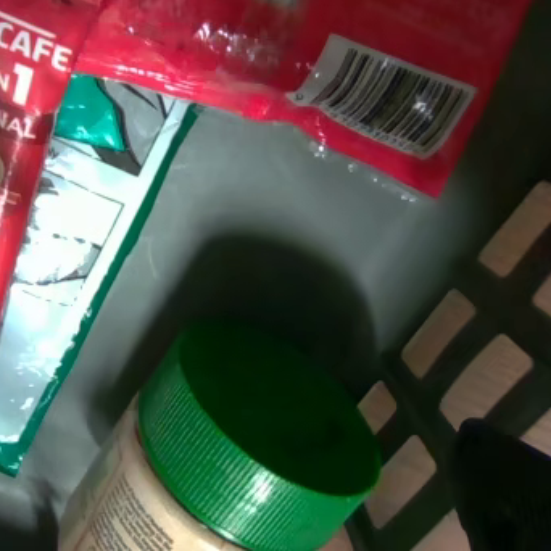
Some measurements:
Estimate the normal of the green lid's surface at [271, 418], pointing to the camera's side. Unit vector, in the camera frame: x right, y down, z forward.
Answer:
[0.53, -0.74, -0.42]
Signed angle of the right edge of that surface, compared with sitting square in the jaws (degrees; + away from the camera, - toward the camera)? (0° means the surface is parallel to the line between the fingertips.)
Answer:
27
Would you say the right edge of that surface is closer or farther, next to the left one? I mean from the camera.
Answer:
Farther
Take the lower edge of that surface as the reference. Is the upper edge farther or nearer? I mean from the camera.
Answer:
Farther
